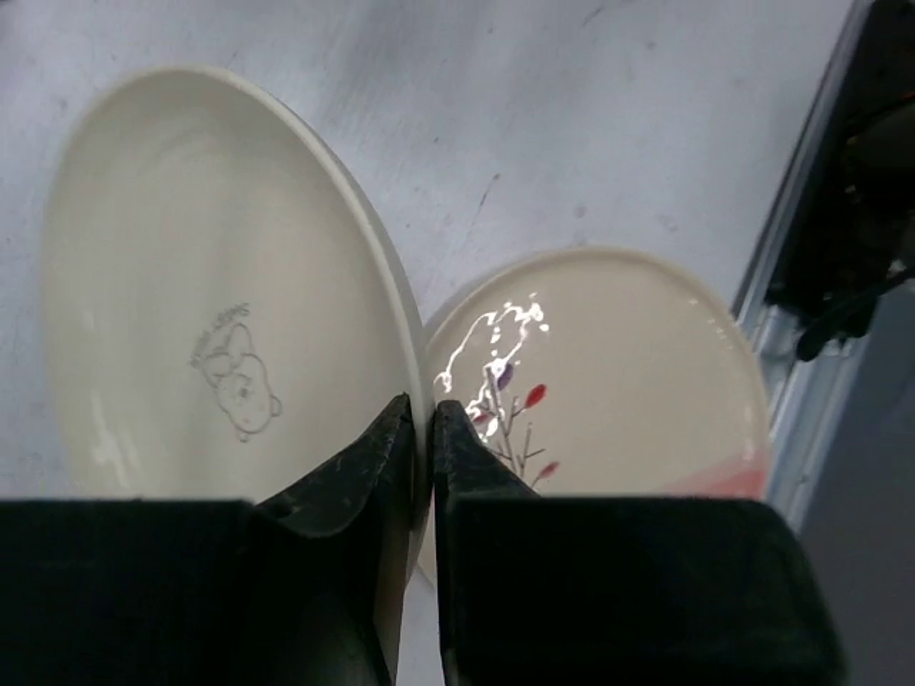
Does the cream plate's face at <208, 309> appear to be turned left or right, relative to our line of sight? Left.
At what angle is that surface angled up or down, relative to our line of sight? 12 deg down.
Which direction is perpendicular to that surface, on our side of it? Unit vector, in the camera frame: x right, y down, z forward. (-0.31, 0.20, -0.93)
